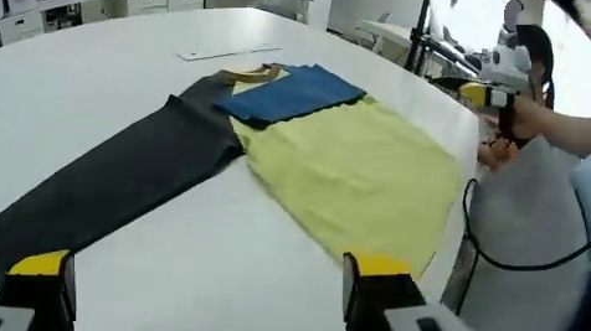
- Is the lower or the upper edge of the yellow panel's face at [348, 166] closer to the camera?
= lower
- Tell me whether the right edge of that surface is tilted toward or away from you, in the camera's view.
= away
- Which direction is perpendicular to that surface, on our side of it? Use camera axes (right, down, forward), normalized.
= x=0.28, y=-0.72, z=-0.64
